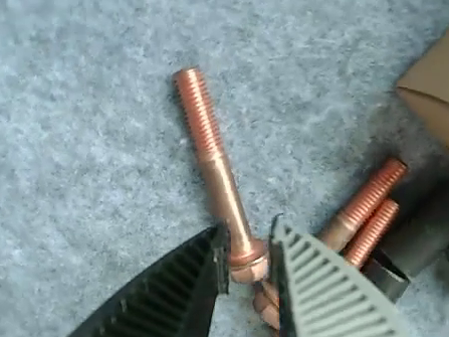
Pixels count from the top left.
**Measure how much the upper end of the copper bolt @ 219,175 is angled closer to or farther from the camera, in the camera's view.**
17° closer

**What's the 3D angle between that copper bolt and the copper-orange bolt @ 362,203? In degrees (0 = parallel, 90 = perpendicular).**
58°

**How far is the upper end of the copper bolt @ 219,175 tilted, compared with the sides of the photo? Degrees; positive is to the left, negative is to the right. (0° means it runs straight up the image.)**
20

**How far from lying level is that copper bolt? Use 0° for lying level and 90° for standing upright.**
1°

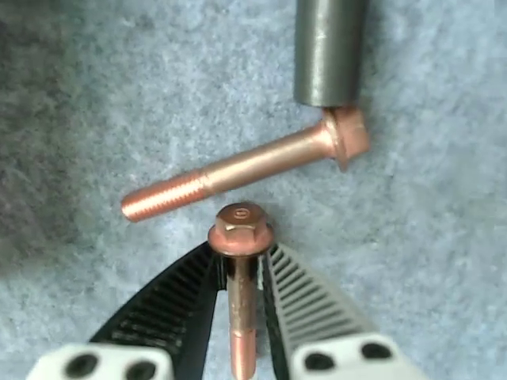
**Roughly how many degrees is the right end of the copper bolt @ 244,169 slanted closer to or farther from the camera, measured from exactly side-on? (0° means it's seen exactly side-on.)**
13° closer

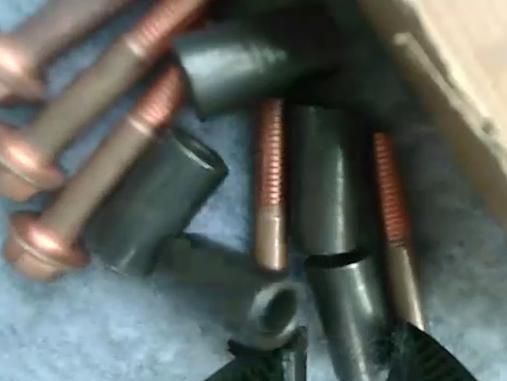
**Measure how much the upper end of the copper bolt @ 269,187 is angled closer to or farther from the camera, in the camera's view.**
3° closer

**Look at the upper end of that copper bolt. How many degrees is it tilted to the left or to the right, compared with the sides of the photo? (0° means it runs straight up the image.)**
0°

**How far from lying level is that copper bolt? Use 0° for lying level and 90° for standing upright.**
7°

